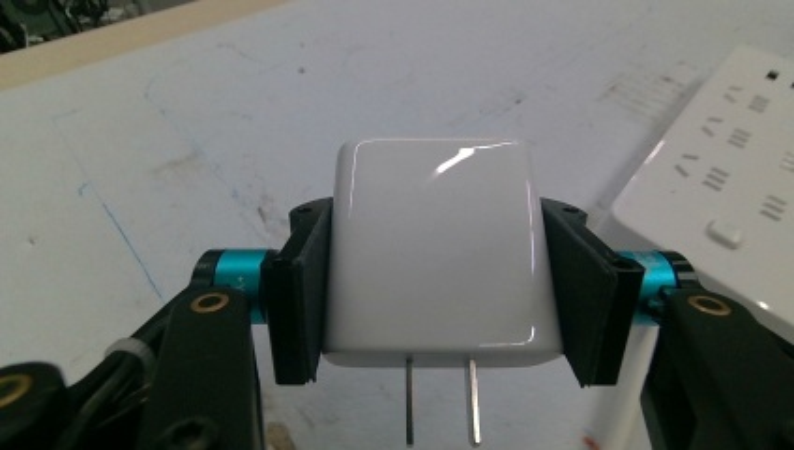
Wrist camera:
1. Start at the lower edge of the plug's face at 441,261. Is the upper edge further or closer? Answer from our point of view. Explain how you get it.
Normal (right, down, forward): (-0.03, -0.41, -0.91)
Result: further
